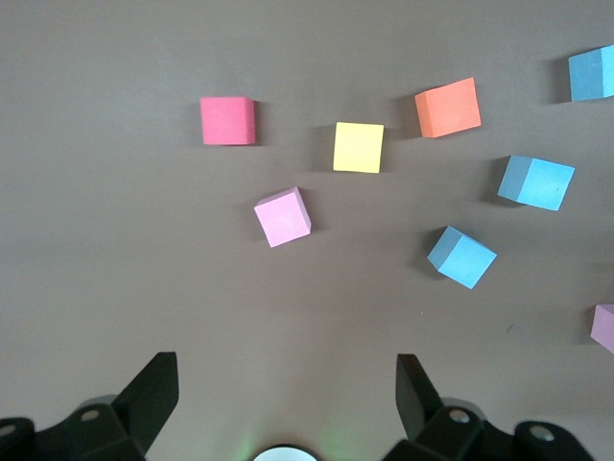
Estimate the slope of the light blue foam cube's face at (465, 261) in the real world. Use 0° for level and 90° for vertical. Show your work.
Normal (right, down, forward): (-0.05, 0.23, -0.97)
Up: (-0.04, 0.26, -0.97)
Result: 2 degrees
